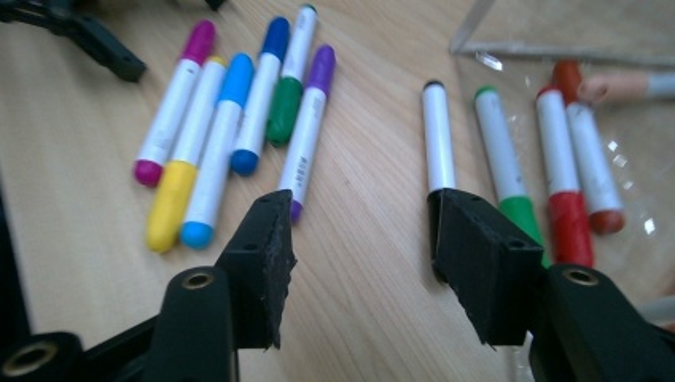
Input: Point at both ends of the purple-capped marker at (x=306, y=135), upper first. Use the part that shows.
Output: (x=326, y=44) and (x=286, y=220)
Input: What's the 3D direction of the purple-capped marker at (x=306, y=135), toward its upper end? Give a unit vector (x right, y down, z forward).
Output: [0.13, -0.85, 0.51]
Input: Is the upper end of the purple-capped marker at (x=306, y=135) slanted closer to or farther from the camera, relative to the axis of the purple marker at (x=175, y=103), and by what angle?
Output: closer by 1°
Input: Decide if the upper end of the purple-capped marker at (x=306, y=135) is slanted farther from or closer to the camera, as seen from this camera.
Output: farther
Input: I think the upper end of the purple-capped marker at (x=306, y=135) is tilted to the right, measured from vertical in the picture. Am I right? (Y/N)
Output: Y
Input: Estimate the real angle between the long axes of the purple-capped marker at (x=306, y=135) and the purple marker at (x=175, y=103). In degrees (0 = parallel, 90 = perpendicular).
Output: 5°
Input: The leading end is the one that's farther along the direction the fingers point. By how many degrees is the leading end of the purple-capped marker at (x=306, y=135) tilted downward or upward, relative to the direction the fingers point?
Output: up by 41°
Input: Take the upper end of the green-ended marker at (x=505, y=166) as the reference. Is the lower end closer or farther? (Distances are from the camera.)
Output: closer
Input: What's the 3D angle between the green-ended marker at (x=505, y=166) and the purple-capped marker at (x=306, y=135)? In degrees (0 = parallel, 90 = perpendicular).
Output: 6°
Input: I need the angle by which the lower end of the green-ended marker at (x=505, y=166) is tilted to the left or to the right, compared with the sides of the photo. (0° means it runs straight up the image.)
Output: right by 16°
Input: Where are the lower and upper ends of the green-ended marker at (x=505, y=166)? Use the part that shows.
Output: (x=528, y=246) and (x=482, y=87)
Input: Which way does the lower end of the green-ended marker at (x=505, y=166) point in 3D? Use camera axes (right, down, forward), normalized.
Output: [-0.04, 0.84, -0.55]
